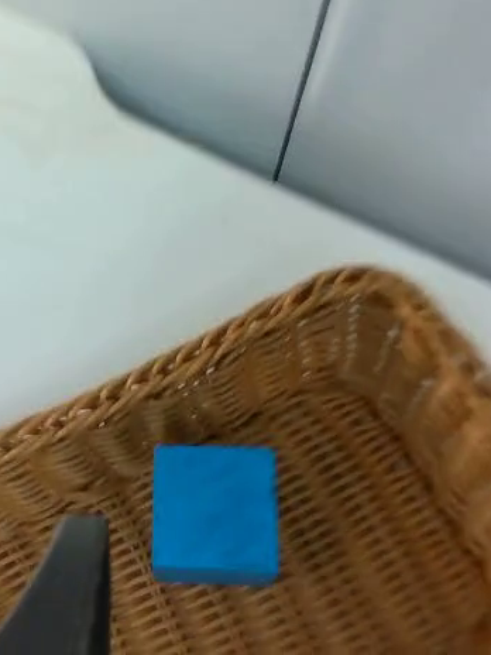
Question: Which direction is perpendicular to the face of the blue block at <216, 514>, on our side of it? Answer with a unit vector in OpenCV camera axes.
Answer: x=0.07, y=-0.32, z=-0.95

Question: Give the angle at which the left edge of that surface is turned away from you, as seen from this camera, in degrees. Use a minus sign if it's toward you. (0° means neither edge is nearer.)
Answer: -2

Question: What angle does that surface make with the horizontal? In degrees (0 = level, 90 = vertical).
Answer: 2°

